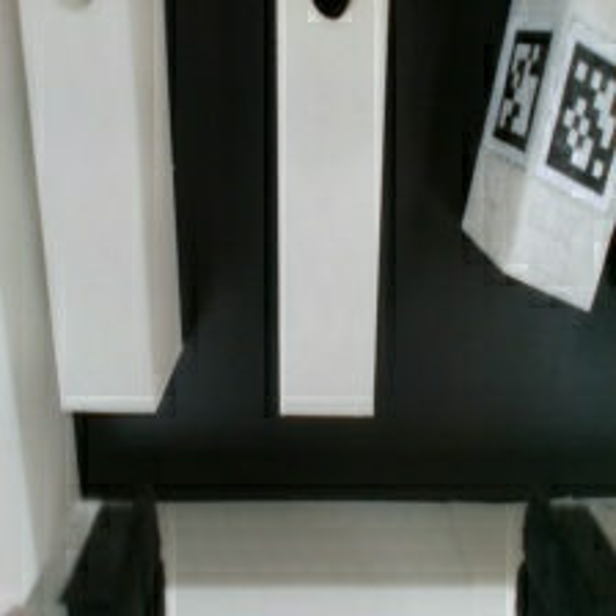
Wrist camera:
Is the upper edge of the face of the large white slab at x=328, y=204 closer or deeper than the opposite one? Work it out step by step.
Normal (right, down, forward): (-0.02, 0.33, -0.94)
Result: Closer.
